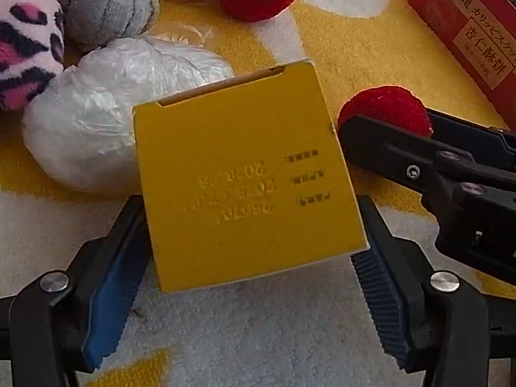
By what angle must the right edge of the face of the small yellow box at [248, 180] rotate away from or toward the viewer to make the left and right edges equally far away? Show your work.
Normal (right, down, forward): (-0.10, -0.09, -0.99)
Result: Turn it away from the viewer by 7°

